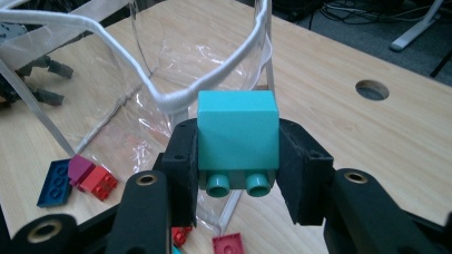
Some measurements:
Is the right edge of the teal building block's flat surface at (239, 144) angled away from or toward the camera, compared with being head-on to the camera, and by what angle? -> 7 deg away from the camera
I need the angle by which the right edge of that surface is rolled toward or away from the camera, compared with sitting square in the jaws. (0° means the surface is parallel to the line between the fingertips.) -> 1 deg away from the camera
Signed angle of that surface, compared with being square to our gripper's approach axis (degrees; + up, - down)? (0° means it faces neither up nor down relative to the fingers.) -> 17
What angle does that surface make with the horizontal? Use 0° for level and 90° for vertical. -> 39 deg
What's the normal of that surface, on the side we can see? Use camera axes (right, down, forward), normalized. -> x=0.06, y=0.03, z=-1.00
